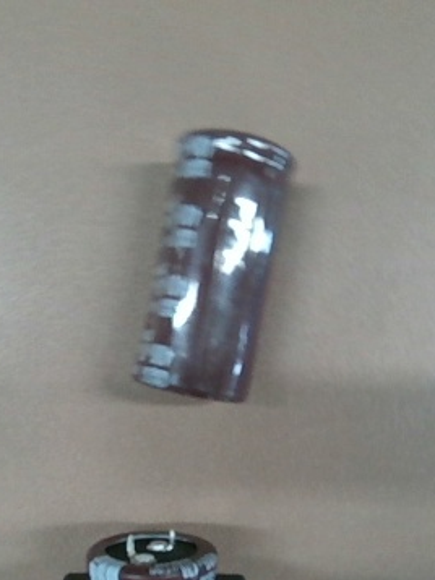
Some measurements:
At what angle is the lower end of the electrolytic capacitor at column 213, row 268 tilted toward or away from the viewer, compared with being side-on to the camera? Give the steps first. Ends: lower column 192, row 395; upper column 235, row 131
Axis, upper to lower (right, down, forward): x=-0.16, y=0.98, z=-0.11
Result: 9 degrees toward the viewer
